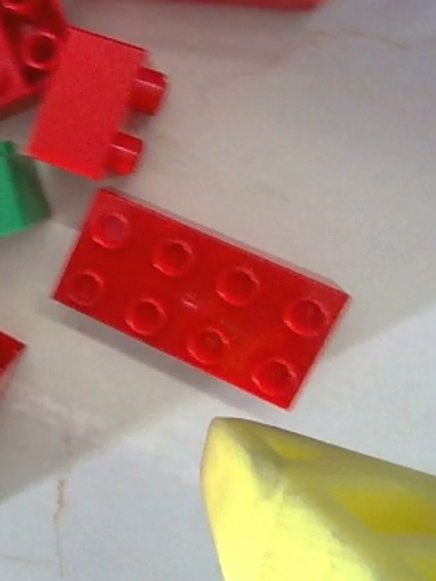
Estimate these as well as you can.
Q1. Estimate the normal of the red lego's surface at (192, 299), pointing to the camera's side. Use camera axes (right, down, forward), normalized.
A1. (0.07, 0.17, -0.98)

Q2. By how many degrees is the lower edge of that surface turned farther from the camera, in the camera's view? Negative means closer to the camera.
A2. 11

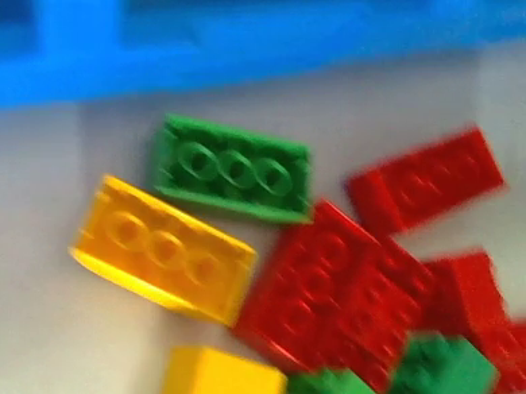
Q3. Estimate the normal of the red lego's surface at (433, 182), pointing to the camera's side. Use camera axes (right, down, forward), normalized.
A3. (0.50, -0.27, -0.82)

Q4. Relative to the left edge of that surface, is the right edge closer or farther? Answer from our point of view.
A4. farther

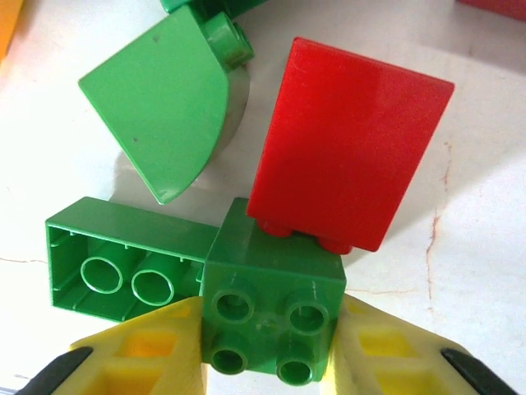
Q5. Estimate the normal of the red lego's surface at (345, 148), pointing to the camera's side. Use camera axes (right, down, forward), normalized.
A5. (-0.12, 0.39, -0.91)

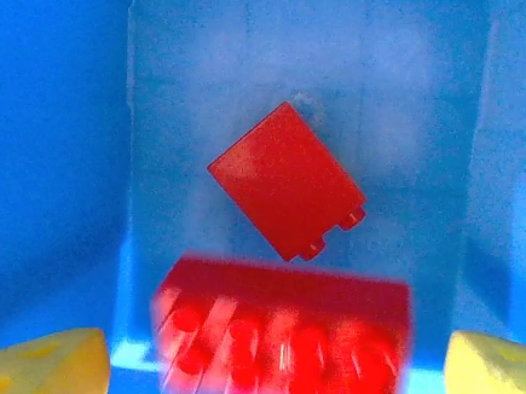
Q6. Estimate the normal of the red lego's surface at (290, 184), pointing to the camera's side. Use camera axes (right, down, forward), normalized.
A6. (-0.11, 0.16, -0.98)

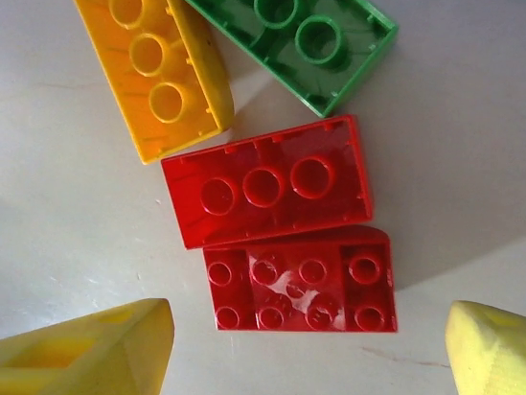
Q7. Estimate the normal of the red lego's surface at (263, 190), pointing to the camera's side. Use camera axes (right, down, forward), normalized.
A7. (-0.32, 0.24, -0.92)

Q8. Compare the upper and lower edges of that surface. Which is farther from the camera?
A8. lower

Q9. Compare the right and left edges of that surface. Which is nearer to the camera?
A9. right

